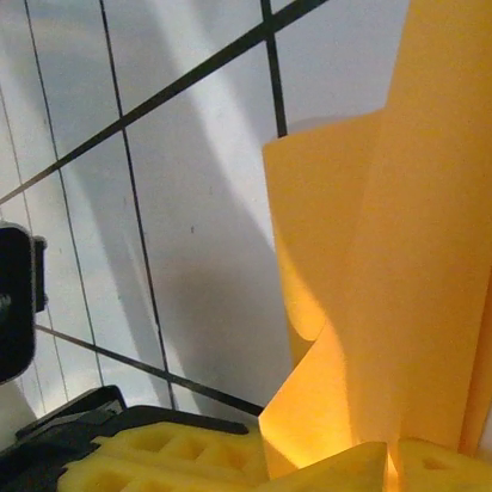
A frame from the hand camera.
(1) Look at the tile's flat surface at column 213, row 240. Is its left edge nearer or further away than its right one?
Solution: further away
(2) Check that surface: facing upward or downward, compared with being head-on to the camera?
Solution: down
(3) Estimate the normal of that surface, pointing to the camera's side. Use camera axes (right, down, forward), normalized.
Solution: [-0.85, 0.12, -0.50]
